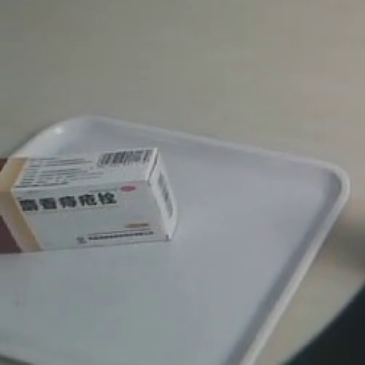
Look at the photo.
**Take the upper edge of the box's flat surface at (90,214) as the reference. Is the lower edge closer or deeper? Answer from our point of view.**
Deeper.

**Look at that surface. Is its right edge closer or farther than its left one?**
Closer.

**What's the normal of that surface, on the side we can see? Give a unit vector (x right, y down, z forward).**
[-0.16, 0.71, -0.69]

